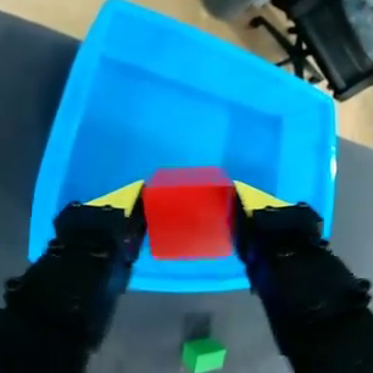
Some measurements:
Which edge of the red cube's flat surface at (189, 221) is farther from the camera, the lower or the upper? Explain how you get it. Normal (right, down, forward): x=0.02, y=0.35, z=-0.94
Result: The lower edge.
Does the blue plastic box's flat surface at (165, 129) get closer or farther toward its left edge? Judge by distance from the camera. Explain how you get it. Normal (right, down, forward): x=0.43, y=0.10, z=-0.89
Result: Closer.
